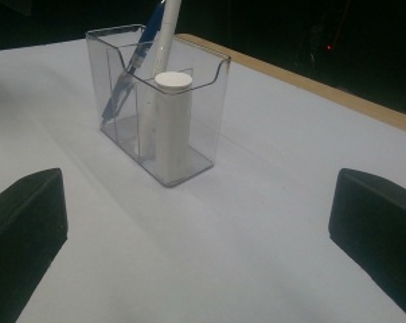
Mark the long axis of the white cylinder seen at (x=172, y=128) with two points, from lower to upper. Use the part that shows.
(x=170, y=183) and (x=174, y=72)

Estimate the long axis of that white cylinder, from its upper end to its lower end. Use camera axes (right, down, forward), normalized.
x=-0.09, y=0.78, z=0.62

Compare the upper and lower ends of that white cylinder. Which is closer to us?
the upper end

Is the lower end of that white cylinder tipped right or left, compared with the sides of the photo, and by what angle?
2° left

